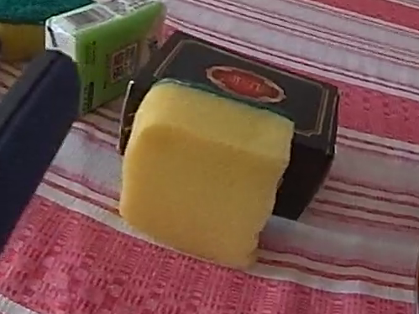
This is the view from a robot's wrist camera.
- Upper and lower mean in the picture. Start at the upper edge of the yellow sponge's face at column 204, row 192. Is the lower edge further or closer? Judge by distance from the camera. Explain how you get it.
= Normal (right, down, forward): x=-0.15, y=0.65, z=-0.74
Result: Further.
